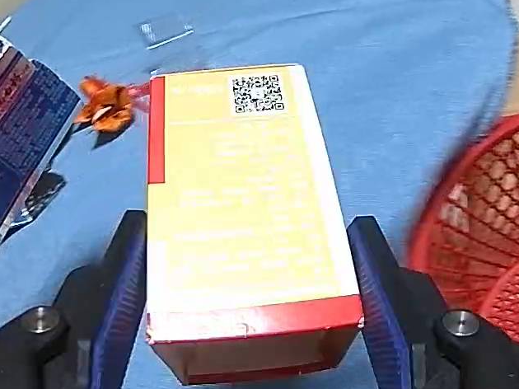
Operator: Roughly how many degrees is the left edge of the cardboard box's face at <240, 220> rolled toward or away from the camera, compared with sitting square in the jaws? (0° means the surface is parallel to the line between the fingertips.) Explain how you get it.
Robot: Normal (right, down, forward): x=-0.03, y=-0.50, z=-0.86
Line between the fingertips: x=1.00, y=0.00, z=0.04
Result: Away by 4°
